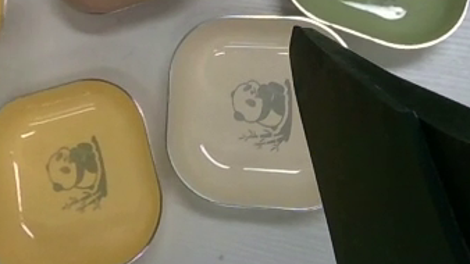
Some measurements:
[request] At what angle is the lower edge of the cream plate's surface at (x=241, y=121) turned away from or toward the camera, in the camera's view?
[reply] Toward the camera by 7 degrees.
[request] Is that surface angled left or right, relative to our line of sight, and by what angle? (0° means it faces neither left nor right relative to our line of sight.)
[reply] Right by 1 degree.
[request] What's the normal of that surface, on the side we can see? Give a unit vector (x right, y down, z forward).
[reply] [0.00, -0.11, -0.99]
